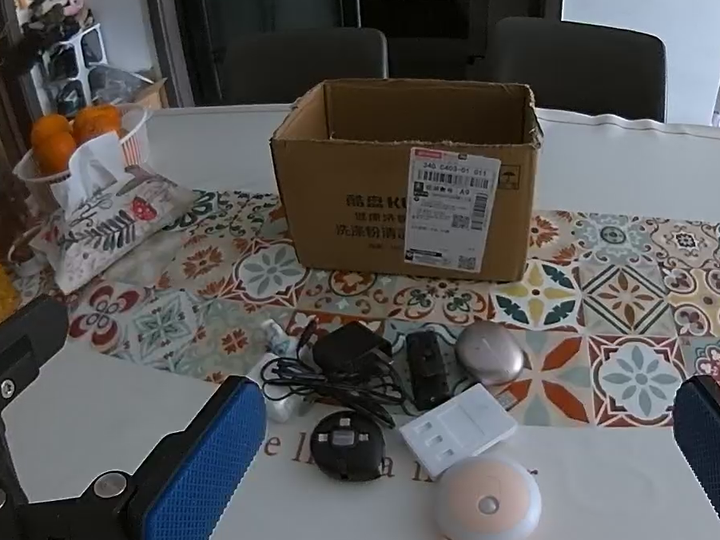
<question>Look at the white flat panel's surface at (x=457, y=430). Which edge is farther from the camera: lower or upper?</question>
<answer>Upper.</answer>
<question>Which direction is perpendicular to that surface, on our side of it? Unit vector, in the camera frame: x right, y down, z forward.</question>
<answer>(-0.13, -0.73, -0.67)</answer>
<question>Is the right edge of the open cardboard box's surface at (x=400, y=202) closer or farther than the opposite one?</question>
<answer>Closer.</answer>
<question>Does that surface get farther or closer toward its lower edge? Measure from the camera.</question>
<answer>Farther.</answer>
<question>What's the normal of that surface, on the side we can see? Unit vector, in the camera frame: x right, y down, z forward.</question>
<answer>(-0.25, 0.66, -0.71)</answer>
